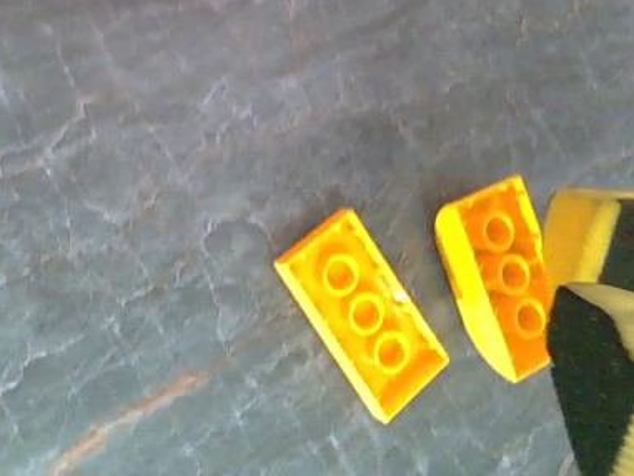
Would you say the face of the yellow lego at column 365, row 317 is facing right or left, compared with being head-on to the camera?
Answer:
Right
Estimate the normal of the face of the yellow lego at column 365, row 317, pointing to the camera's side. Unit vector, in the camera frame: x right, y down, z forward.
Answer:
x=0.39, y=0.04, z=-0.92
